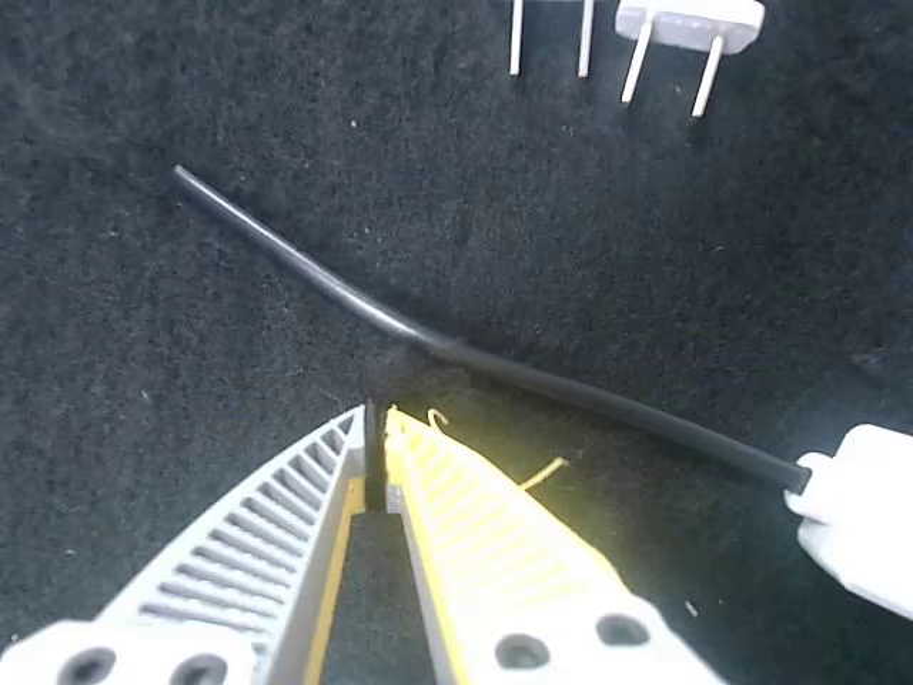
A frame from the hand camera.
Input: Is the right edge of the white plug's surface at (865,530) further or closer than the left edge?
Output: closer
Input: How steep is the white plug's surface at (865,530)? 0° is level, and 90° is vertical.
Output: 55 degrees
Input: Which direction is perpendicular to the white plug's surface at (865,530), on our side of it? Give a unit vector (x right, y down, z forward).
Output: [-0.82, 0.01, -0.57]
